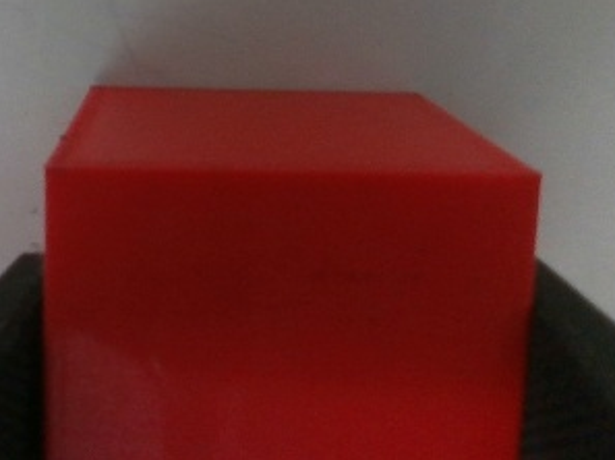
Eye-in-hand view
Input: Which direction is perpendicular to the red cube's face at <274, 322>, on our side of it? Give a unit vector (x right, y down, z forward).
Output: (0.15, 0.29, -0.95)
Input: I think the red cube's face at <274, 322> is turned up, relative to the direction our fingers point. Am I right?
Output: Yes.
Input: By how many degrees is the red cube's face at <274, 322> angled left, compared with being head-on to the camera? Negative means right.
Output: -7
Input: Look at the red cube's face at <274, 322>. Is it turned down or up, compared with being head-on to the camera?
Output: Down.
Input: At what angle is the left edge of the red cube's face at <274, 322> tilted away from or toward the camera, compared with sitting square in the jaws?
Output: Toward the camera by 4°.
